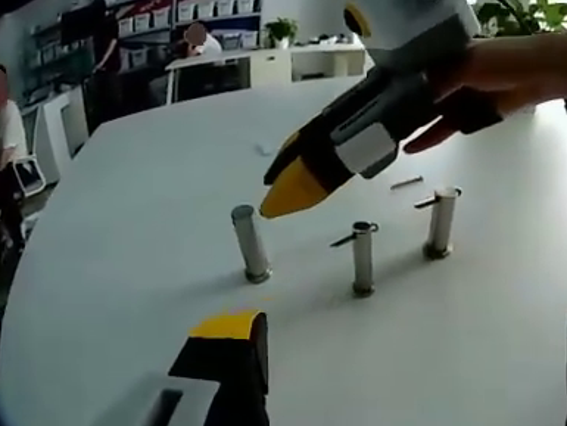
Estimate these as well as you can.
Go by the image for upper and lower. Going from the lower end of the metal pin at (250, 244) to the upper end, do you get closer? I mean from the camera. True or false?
true
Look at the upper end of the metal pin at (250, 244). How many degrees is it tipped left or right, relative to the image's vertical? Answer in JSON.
{"direction": "left", "degrees": 17}
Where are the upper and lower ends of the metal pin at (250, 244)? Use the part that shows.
(239, 205) and (262, 282)
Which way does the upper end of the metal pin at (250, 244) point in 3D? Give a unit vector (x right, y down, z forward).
(-0.15, -0.83, -0.54)
